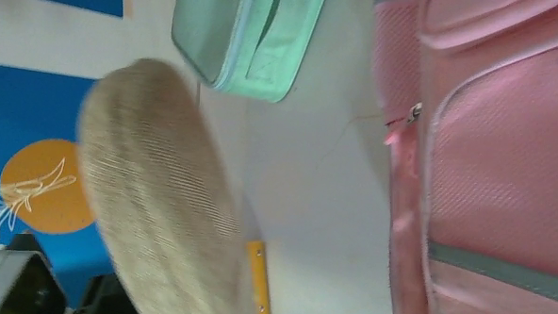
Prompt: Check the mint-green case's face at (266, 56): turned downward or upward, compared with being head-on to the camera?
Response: downward

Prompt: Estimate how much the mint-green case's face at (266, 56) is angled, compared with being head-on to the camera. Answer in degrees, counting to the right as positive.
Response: 27

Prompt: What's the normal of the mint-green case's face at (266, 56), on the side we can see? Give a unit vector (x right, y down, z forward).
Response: x=0.42, y=0.65, z=-0.63

